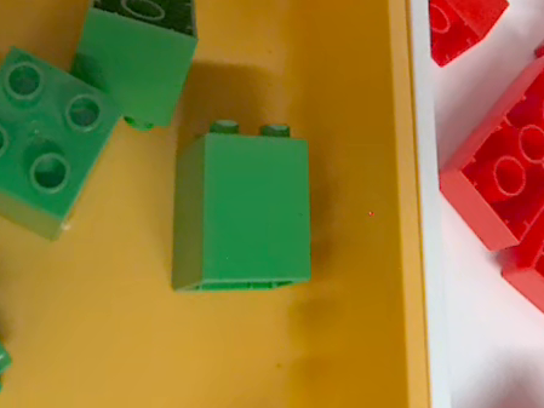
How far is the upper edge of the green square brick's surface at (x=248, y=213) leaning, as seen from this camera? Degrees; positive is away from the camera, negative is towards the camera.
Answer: 9
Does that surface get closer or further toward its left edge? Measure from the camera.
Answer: Closer
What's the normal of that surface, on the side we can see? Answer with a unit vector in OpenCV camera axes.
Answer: x=0.30, y=-0.16, z=-0.94
